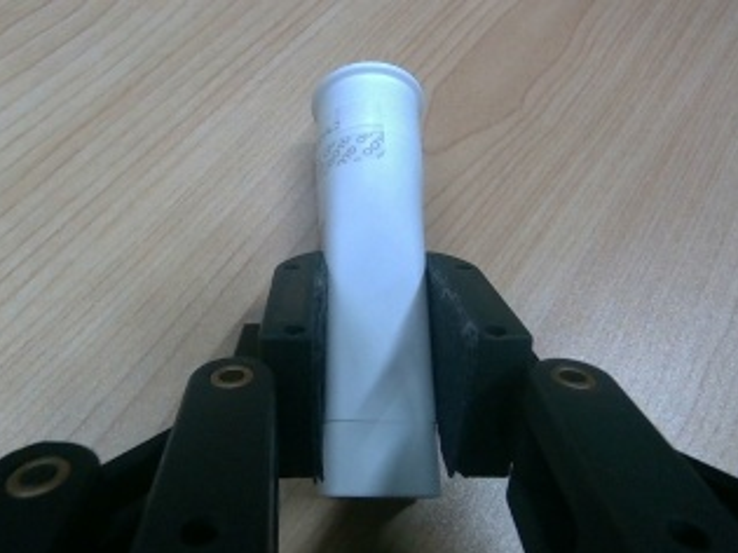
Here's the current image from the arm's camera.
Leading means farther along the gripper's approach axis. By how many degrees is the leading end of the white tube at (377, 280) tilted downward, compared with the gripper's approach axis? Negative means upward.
-57
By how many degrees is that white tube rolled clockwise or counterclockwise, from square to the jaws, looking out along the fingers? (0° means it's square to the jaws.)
0 degrees
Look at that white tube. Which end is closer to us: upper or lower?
lower
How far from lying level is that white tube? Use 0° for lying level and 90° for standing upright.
10 degrees
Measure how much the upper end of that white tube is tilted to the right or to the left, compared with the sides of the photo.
left by 2 degrees
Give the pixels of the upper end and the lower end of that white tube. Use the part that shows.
(370, 63) and (384, 496)
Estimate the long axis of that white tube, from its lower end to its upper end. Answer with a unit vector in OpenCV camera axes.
[-0.03, -0.96, 0.27]
